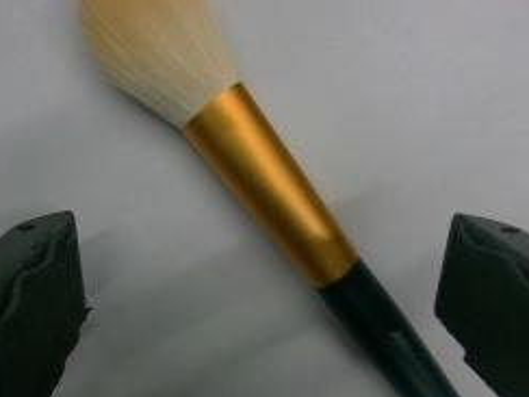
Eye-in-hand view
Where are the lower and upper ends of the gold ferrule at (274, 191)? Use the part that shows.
(340, 277) and (207, 104)
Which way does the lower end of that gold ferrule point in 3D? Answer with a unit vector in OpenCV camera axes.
x=0.61, y=0.78, z=0.10
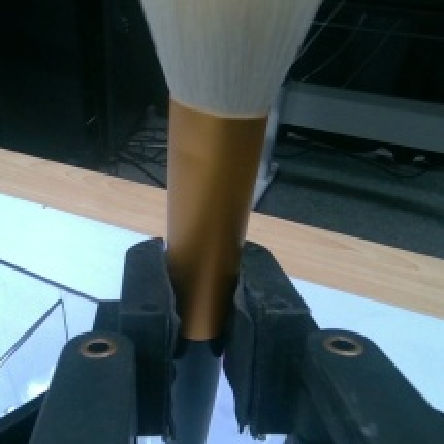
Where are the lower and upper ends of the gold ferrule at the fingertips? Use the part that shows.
(194, 339) and (222, 103)
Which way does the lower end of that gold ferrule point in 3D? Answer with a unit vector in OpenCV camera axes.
x=-0.11, y=0.85, z=0.51
